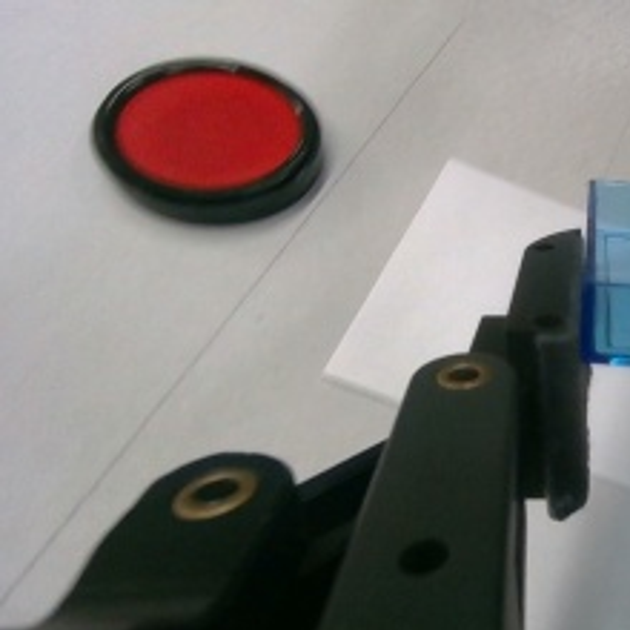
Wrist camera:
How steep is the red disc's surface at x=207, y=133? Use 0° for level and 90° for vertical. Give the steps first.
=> Normal (right, down, forward): x=-0.11, y=-0.51, z=-0.85
Up: x=-0.10, y=-0.51, z=-0.86
Result: 1 degree
